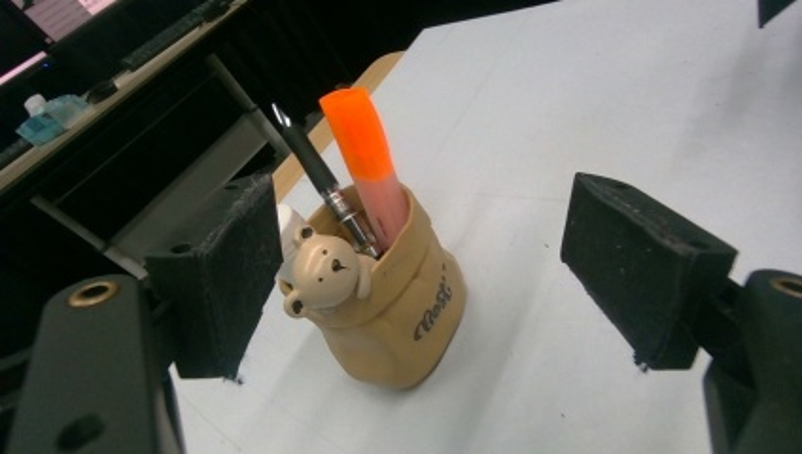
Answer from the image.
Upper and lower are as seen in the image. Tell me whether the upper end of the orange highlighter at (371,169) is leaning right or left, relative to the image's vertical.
left

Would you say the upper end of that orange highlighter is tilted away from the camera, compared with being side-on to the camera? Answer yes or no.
no

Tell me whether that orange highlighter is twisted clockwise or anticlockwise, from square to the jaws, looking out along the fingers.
anticlockwise

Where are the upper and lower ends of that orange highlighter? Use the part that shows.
(341,88) and (399,245)

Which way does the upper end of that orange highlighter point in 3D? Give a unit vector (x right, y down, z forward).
(-0.29, -0.82, -0.49)

